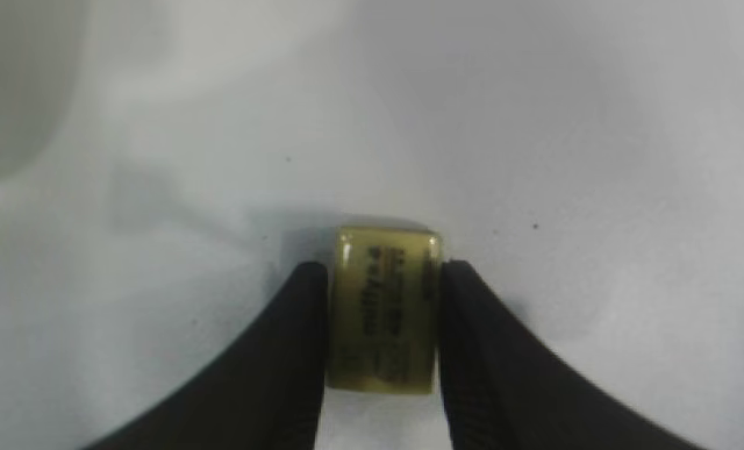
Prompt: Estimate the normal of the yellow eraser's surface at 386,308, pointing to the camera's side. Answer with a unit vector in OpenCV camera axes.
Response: (-0.05, 0.08, -1.00)

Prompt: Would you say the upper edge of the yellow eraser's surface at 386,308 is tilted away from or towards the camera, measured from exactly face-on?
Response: Towards the camera

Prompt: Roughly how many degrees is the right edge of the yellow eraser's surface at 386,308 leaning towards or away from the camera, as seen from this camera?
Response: Towards the camera by 1°

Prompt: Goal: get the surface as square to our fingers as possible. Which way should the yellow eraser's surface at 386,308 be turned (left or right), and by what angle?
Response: Turn it right by 3°

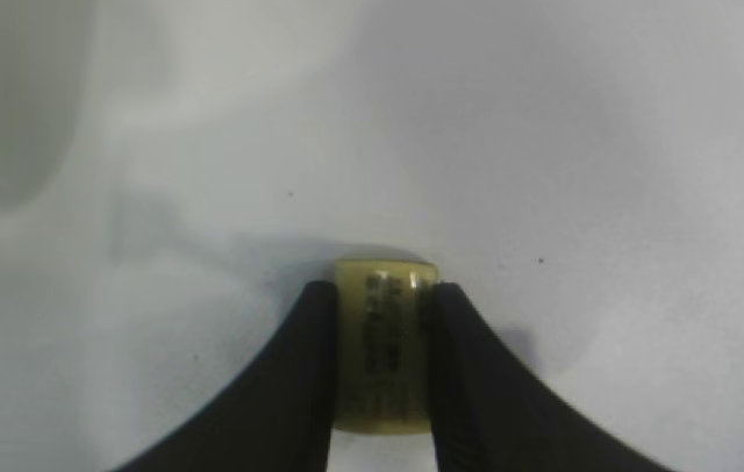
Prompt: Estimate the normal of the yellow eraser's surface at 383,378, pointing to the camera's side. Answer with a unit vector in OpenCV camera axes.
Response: (-0.02, -0.05, -1.00)

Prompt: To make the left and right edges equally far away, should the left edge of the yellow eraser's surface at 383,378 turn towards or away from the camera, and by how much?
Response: 0°

